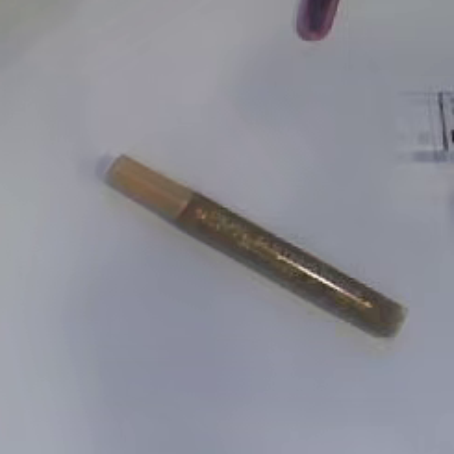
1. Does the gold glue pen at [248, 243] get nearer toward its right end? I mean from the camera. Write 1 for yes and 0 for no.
0
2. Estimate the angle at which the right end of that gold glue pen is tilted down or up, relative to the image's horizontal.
Down by 29 degrees.
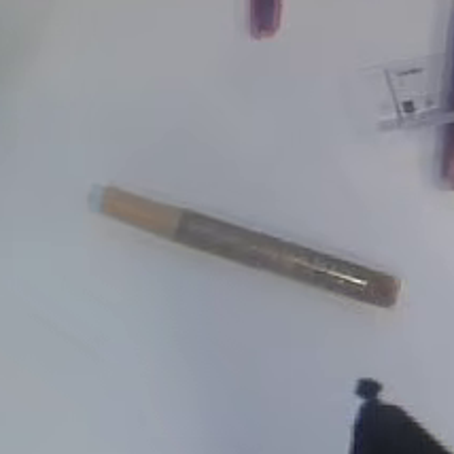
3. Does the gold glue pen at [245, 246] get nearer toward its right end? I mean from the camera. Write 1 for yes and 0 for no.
0
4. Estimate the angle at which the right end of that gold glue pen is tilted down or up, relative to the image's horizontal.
Down by 18 degrees.
